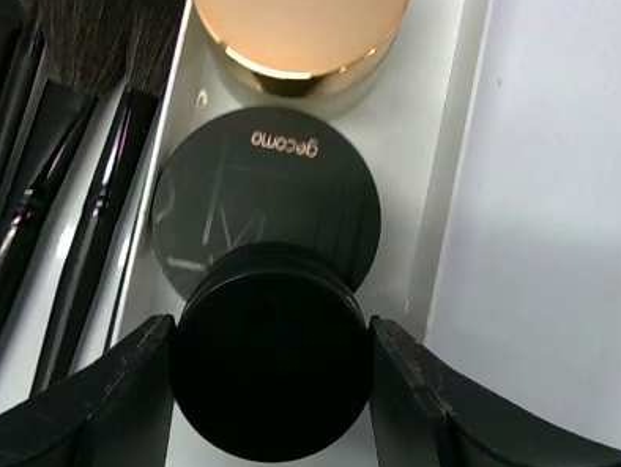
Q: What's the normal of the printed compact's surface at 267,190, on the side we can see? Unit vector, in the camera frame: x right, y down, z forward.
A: [-0.01, 0.03, -1.00]
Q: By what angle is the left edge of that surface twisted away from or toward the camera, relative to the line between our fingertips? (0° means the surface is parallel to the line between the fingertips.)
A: Away by 3°
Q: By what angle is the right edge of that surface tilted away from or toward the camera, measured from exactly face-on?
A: Toward by 4°
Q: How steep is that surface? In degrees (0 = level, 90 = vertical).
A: 6°
